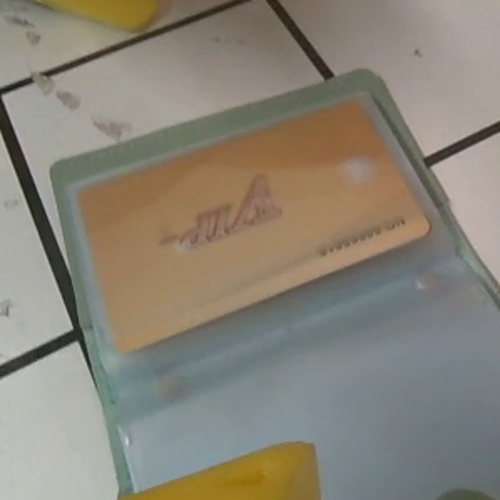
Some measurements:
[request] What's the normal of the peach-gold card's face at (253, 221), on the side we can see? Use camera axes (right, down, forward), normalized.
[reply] [-0.17, -0.51, -0.84]
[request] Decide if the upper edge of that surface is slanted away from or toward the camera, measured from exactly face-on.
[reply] away from the camera
